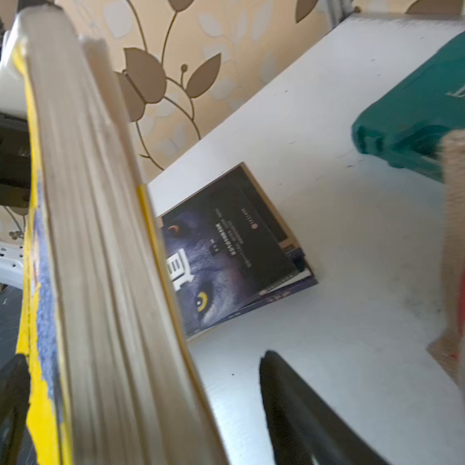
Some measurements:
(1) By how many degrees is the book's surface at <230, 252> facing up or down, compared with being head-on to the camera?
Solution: Up by 31°
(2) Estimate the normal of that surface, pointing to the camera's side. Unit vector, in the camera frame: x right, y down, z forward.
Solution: x=-0.27, y=-0.54, z=-0.80
